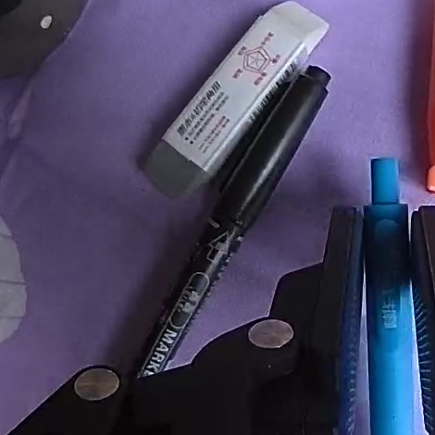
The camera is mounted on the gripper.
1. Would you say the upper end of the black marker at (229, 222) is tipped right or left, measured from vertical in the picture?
Right
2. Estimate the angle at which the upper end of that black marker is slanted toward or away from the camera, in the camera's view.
4 degrees toward
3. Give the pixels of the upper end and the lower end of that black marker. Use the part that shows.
(317, 66) and (145, 379)
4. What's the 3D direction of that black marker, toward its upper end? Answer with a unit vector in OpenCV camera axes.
(0.49, -0.87, -0.06)
